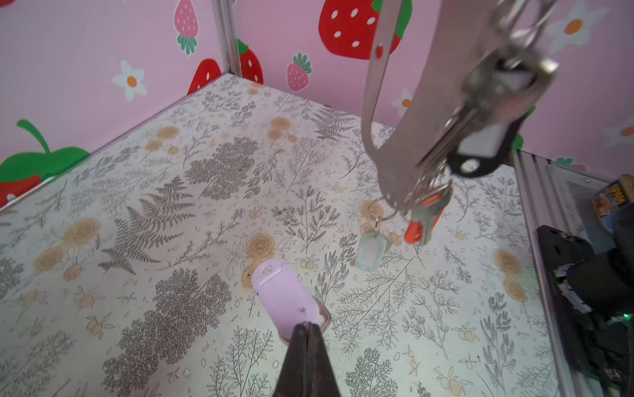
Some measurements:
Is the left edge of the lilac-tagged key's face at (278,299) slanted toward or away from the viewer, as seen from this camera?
Away from the viewer.

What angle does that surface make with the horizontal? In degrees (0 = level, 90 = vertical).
18 degrees.

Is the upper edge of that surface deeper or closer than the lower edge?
Deeper.

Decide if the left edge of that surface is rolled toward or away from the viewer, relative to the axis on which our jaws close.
Away from the viewer.

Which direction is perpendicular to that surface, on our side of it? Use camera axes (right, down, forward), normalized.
(-0.16, -0.75, -0.64)

